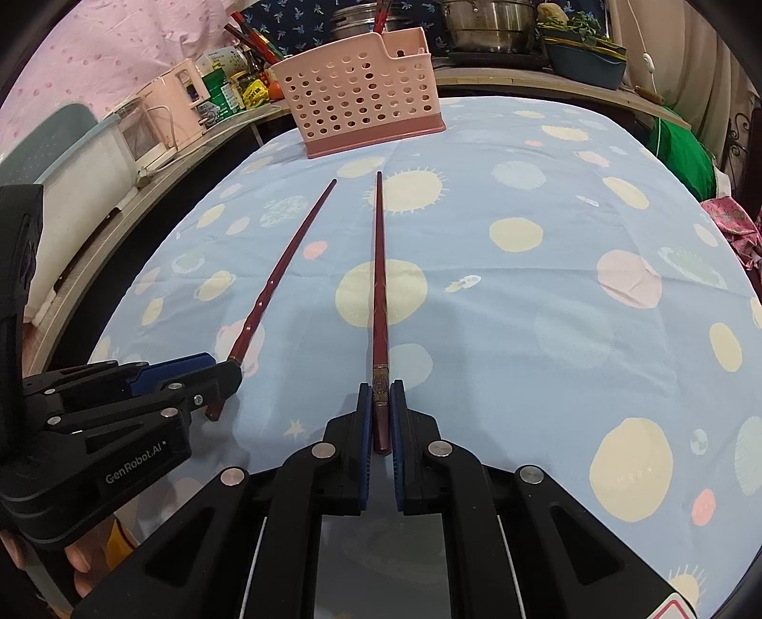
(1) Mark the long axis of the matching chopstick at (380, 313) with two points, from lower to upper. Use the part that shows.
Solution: (381, 455) and (379, 171)
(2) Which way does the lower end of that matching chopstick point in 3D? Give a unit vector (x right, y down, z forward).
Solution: x=0.01, y=0.77, z=-0.64
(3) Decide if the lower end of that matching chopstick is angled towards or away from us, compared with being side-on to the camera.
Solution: Towards us
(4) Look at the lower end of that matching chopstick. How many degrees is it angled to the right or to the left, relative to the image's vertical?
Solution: To the right by 1°
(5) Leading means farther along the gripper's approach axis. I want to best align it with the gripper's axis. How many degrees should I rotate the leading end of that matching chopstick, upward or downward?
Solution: Turn it downward by 37°
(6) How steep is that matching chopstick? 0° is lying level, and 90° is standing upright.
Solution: 1°
